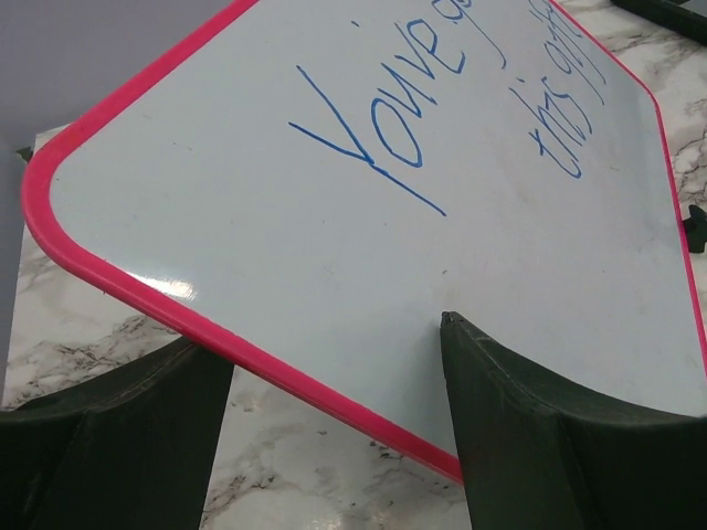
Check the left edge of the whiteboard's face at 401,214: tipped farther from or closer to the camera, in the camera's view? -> closer
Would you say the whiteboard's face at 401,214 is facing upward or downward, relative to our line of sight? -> up
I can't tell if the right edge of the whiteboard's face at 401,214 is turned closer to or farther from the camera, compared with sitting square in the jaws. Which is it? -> farther
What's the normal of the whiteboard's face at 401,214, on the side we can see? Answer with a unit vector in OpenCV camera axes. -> [0.51, -0.38, -0.77]
